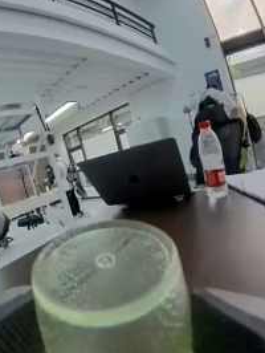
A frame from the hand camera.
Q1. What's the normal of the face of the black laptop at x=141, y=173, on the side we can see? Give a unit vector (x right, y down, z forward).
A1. (-0.16, 0.70, -0.70)

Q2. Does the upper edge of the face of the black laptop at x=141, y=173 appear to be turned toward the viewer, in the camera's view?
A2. Yes.

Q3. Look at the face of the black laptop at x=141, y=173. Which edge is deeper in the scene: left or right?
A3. Left.

